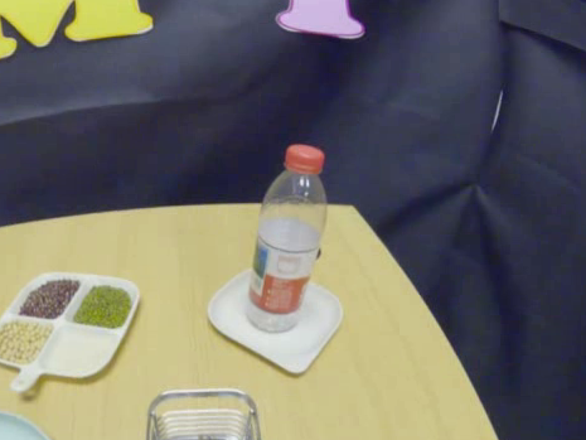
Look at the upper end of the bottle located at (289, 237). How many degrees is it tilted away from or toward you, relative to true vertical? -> 7° away from me.
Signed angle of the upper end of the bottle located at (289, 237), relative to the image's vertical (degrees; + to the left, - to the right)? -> -13
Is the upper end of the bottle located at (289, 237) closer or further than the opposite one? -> Closer.
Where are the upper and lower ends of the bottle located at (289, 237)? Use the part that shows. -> (308, 145) and (267, 331)
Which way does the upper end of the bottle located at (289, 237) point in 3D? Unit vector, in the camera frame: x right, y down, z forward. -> (0.18, -0.91, -0.36)
